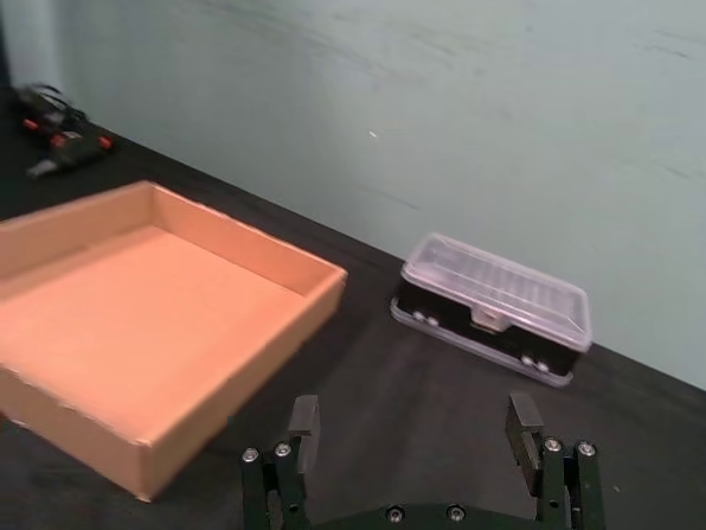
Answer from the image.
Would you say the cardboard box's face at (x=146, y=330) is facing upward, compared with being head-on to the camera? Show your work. Normal (right, down, forward): [0.23, -0.83, -0.50]
Result: yes
